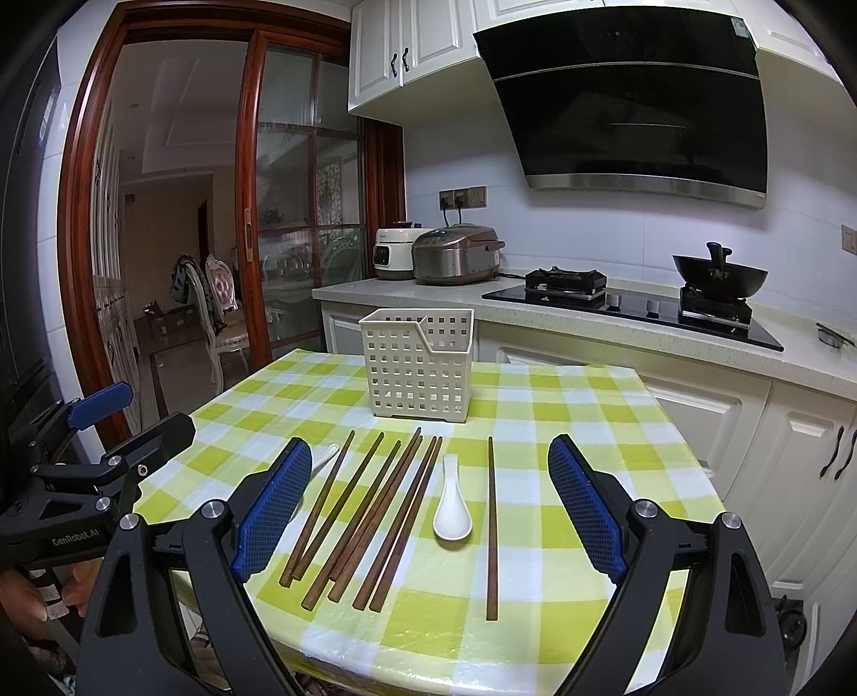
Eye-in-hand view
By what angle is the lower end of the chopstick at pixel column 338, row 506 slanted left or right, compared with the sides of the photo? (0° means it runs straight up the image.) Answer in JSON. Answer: {"direction": "left", "degrees": 31}
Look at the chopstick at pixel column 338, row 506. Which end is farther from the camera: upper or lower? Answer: The upper end
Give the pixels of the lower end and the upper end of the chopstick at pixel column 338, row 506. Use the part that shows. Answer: column 294, row 578 and column 383, row 432
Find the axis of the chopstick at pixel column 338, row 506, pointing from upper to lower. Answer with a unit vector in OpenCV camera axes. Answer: x=-0.21, y=0.32, z=-0.92
